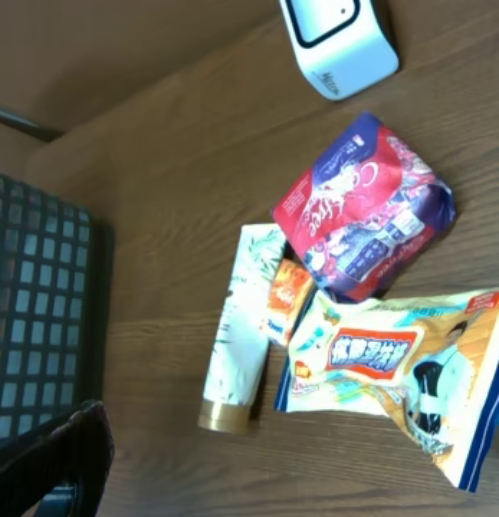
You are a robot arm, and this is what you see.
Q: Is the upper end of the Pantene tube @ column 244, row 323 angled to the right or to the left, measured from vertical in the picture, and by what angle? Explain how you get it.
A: Ends: upper column 263, row 222; lower column 223, row 431
Result: 11° right
